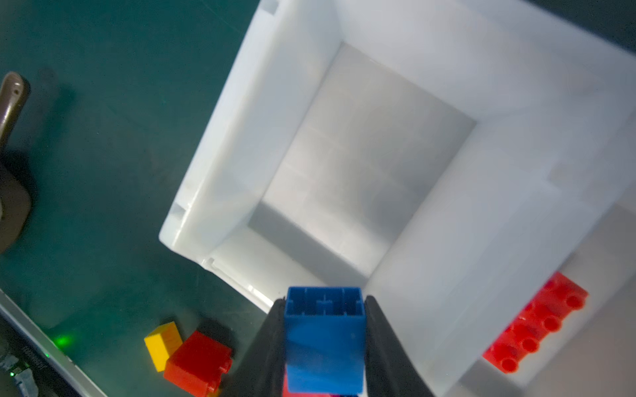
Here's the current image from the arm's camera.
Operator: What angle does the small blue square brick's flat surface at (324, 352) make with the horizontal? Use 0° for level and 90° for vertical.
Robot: 12 deg
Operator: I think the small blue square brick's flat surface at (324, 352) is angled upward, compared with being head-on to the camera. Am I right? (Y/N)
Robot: N
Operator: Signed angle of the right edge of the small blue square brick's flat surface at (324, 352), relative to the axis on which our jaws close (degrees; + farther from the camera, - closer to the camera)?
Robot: -1
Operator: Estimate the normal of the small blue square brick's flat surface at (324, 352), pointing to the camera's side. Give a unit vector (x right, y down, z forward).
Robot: x=-0.01, y=0.19, z=-0.98
